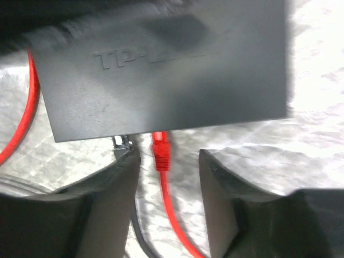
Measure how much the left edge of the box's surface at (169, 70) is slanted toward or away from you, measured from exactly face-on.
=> away from me by 5°
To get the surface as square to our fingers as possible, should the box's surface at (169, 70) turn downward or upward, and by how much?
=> turn it downward by 36°
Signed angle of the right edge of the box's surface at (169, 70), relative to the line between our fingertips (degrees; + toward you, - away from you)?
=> 2
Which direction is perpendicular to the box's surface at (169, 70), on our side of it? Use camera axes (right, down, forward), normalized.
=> (-0.07, 0.24, -0.97)
